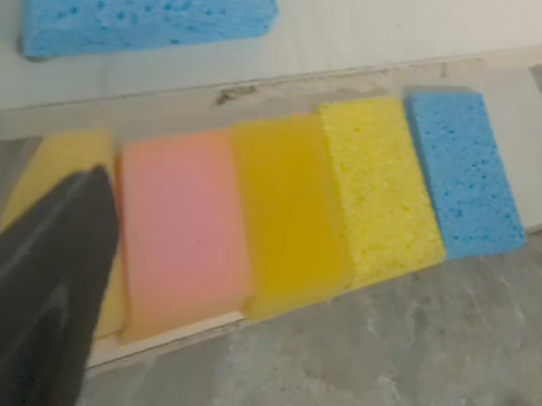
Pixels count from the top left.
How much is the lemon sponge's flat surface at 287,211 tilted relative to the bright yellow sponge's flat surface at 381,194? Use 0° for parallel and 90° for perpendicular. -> 0 degrees
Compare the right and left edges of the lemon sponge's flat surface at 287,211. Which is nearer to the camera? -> left
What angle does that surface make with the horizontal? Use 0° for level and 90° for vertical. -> 2 degrees
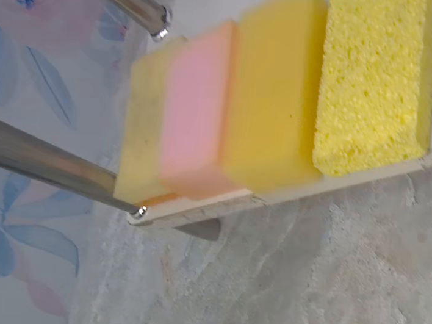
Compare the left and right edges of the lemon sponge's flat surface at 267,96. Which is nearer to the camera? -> right
